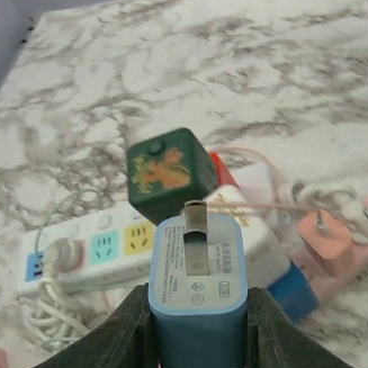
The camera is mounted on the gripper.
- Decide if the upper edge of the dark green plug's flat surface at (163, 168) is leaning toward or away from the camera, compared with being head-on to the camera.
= away
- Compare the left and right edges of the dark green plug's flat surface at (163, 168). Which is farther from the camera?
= left
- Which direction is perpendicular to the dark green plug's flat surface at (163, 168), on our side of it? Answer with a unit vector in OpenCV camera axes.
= (-0.41, -0.46, -0.79)
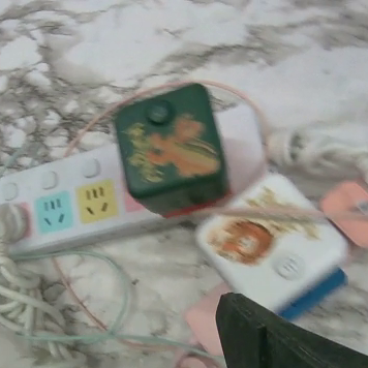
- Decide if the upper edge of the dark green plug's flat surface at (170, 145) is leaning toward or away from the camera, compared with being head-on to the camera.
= away
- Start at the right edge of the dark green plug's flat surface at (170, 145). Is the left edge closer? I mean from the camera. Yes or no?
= no
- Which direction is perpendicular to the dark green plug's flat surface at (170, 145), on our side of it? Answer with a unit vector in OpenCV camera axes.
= (-0.15, -0.24, -0.96)
